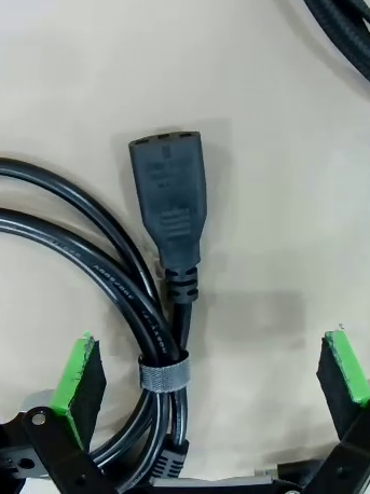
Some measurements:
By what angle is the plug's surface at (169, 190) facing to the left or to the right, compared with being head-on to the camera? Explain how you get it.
Normal (right, down, forward): (0.09, 0.38, -0.92)
Result: right by 3°
